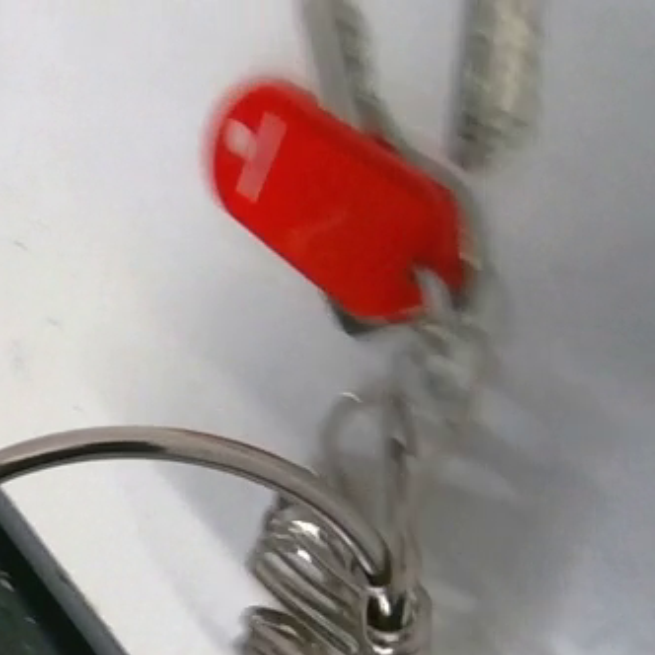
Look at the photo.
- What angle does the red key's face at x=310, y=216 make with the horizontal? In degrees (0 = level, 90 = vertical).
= 5°
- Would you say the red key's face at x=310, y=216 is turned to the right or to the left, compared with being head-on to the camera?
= to the left
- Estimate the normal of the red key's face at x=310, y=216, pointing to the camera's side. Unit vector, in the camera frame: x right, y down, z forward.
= (-0.57, 0.14, -0.81)
